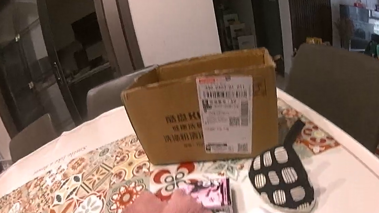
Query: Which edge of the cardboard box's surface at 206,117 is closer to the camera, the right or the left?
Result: Right
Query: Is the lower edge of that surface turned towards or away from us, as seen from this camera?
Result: Away
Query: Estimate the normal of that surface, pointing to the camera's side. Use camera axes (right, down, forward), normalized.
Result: (-0.24, 0.45, -0.86)
